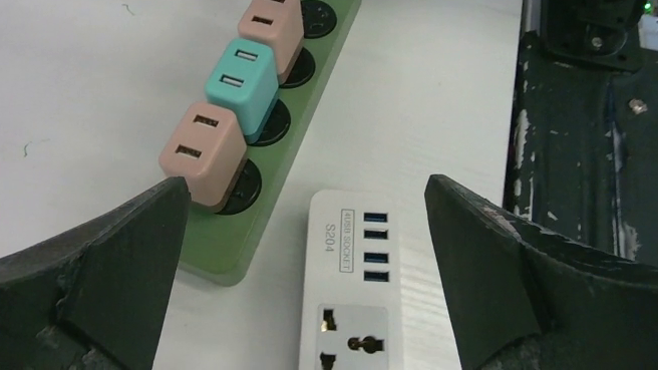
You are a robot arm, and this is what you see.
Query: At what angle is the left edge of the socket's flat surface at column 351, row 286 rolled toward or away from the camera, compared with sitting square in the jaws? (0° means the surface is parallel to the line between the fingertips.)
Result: Toward the camera by 1 deg.
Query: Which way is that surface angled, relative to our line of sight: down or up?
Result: Up.
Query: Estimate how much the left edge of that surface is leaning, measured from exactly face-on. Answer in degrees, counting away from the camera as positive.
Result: -6
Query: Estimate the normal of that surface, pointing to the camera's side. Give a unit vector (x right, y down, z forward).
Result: (0.05, -0.40, -0.92)
